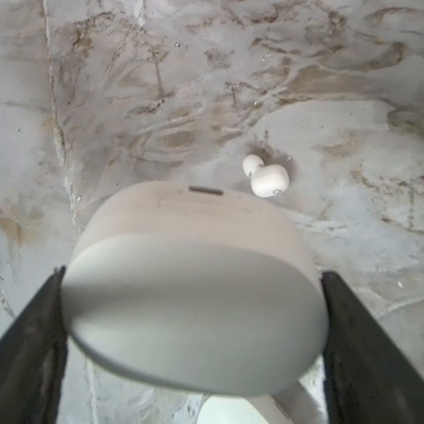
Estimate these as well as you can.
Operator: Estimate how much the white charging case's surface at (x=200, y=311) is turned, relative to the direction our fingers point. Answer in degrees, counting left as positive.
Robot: 4
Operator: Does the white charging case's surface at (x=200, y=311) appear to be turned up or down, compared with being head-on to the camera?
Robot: down
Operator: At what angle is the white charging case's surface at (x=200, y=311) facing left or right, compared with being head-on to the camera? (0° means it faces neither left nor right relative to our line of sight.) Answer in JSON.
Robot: {"direction": "left", "degrees": 4}
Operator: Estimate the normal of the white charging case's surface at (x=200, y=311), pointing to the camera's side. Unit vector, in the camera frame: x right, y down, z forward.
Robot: [-0.02, 0.51, -0.86]
